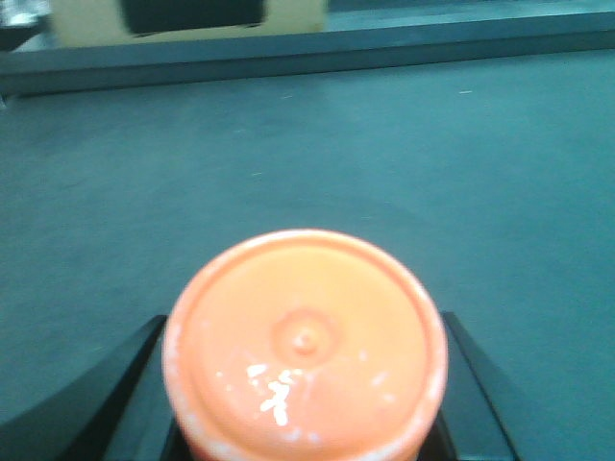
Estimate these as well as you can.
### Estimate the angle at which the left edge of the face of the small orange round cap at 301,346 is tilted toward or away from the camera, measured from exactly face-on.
toward the camera by 1 deg

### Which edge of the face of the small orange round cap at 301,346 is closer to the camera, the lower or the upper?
the lower edge

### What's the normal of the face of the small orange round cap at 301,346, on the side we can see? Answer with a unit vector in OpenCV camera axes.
(0.02, -0.66, -0.75)

